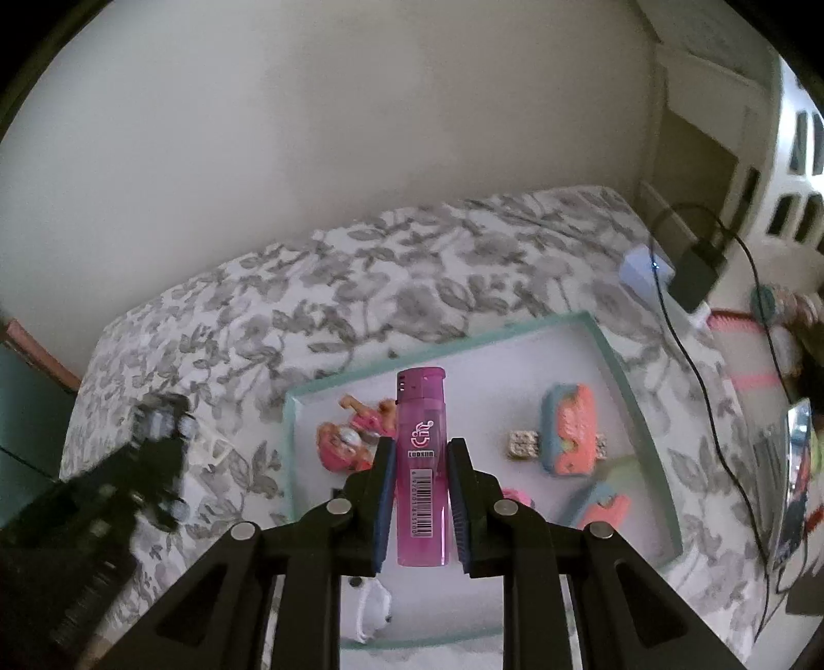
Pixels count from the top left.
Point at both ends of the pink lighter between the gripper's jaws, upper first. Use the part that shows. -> 421,367 and 422,566
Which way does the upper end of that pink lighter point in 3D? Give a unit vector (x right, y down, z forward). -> [0.01, -0.85, 0.52]
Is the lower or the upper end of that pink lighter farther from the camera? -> upper
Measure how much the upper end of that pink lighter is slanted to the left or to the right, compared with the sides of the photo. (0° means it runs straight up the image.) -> 0°
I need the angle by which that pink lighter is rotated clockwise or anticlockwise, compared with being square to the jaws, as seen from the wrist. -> 0°
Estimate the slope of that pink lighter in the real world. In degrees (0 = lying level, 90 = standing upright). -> 4°
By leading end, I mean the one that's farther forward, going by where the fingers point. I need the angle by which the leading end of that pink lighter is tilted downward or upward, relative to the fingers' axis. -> 49° up
